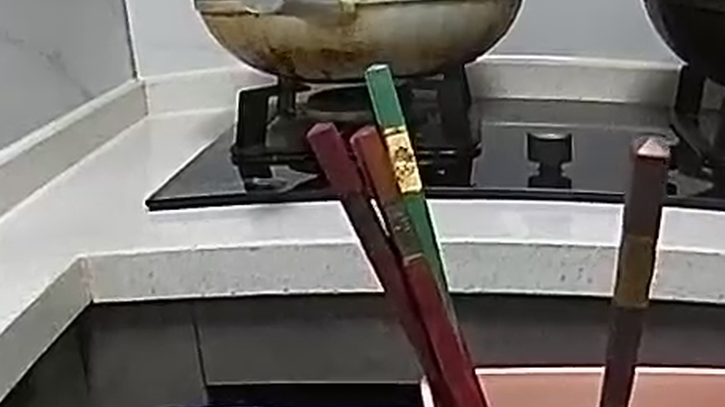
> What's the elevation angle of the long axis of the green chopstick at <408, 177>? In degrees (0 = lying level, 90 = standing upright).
67 deg.
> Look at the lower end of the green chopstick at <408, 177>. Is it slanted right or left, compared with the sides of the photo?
Right.
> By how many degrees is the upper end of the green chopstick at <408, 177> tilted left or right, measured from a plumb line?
Left by 14 deg.
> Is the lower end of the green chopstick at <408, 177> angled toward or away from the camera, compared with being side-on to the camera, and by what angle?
Toward by 4 deg.
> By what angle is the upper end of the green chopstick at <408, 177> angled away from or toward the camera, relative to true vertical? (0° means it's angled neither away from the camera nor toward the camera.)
Away by 18 deg.
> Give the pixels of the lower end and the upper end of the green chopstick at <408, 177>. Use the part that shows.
<441, 292> and <373, 64>
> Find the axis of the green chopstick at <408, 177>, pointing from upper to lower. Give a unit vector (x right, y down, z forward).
[0.27, 0.96, -0.05]
